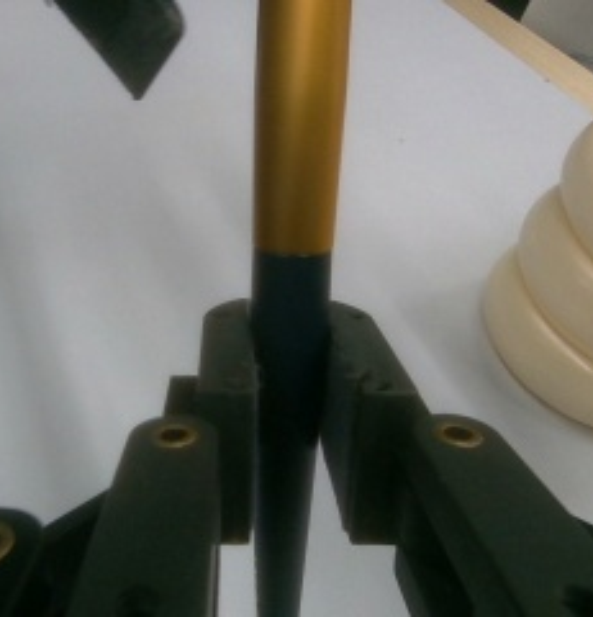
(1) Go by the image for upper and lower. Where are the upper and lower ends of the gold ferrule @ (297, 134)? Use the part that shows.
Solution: (303, 0) and (292, 253)
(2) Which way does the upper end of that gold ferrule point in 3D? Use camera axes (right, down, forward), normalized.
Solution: [0.05, -0.93, -0.37]
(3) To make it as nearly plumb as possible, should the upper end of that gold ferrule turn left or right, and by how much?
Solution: Turn it 12° right
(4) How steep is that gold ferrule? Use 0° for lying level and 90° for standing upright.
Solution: 61°
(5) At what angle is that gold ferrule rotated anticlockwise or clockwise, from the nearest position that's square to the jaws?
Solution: 0°
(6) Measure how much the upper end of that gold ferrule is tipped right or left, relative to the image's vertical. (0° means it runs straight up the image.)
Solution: 3° right
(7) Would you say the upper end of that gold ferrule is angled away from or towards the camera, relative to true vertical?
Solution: Away from the camera
